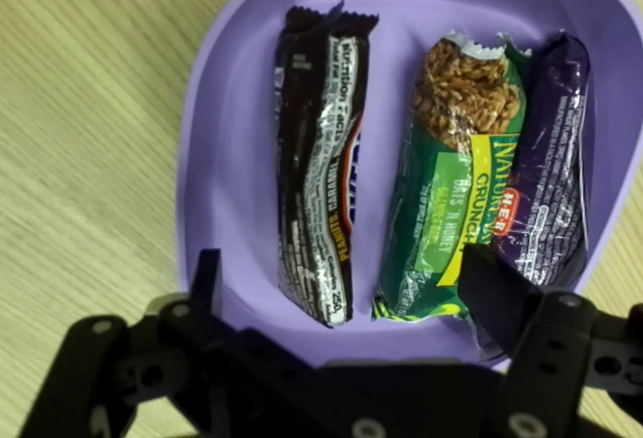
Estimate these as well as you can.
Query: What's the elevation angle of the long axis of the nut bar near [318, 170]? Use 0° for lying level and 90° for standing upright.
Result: 6 deg
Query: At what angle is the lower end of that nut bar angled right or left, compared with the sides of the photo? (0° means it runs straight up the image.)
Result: 3 deg left
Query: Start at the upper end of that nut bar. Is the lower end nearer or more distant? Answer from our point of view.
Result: more distant
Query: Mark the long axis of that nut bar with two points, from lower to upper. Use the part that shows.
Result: [311, 325] and [326, 4]
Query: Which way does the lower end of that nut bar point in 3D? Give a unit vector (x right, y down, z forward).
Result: (-0.05, 0.95, 0.30)
